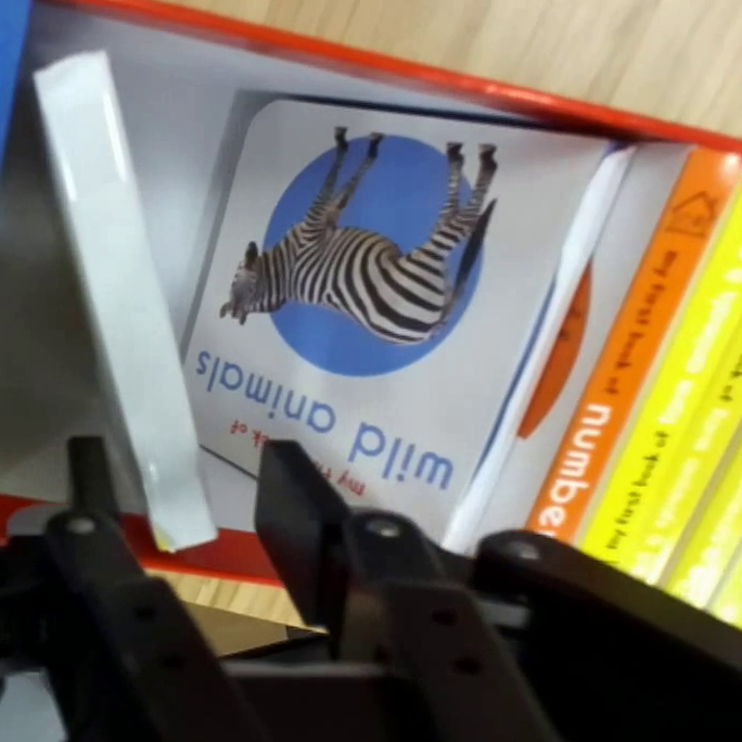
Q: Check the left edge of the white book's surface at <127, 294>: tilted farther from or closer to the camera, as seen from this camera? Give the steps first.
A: Normal (right, down, forward): [0.41, 0.34, -0.85]
Result: Closer to the camera.
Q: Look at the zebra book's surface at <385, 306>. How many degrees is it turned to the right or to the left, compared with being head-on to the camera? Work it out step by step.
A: Normal (right, down, forward): [-0.50, 0.02, -0.87]
Result: 29° to the left.
